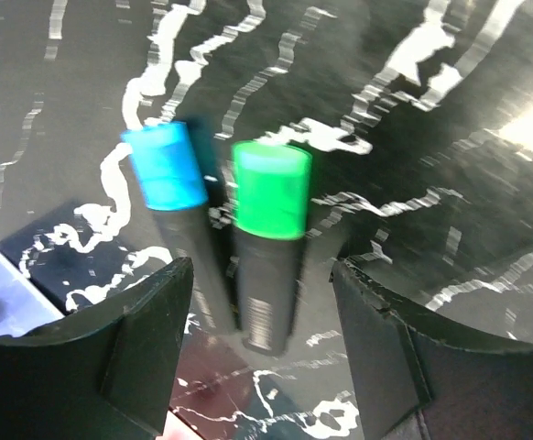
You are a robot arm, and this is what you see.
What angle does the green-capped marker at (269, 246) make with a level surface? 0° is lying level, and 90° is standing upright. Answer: 3 degrees
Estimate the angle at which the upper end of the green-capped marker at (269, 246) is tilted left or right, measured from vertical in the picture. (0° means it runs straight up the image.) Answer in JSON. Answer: {"direction": "right", "degrees": 3}
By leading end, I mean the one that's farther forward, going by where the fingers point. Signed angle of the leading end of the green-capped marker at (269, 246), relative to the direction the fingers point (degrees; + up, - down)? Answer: 73
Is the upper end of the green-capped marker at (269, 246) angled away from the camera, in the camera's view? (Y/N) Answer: N
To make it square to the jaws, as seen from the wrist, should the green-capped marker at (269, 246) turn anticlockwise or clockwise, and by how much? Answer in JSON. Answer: {"turn": "anticlockwise", "degrees": 1}
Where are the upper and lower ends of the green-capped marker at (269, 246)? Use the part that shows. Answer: (274, 142) and (264, 354)
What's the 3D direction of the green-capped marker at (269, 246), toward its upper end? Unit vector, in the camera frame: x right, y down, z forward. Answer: (0.03, -0.85, -0.53)
